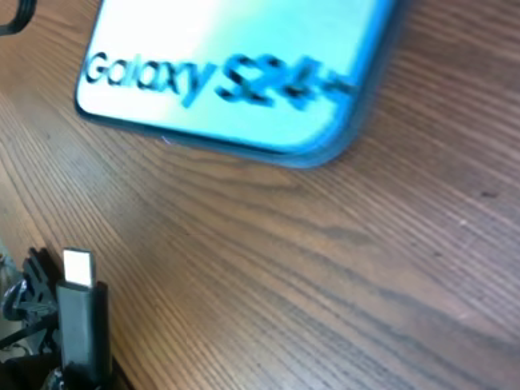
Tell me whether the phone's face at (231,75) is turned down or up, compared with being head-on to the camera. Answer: up
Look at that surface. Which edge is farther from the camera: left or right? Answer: left
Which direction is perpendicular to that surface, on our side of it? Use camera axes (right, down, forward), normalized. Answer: [-0.42, -0.21, -0.88]
